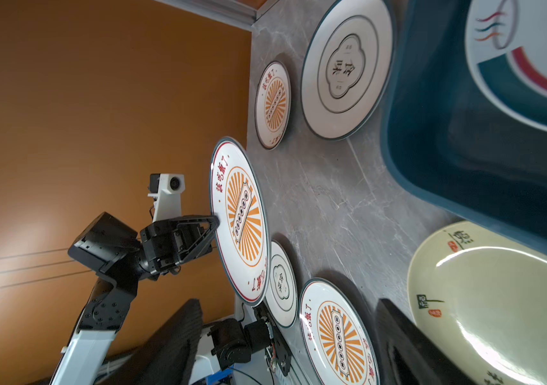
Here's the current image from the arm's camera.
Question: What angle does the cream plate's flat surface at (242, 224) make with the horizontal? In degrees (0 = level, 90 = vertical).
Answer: 6°

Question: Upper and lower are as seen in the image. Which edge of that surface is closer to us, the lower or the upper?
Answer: The upper edge

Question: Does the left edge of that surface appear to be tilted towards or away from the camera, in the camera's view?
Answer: Away

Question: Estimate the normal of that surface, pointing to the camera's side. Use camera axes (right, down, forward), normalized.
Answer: x=-0.85, y=0.13, z=-0.52

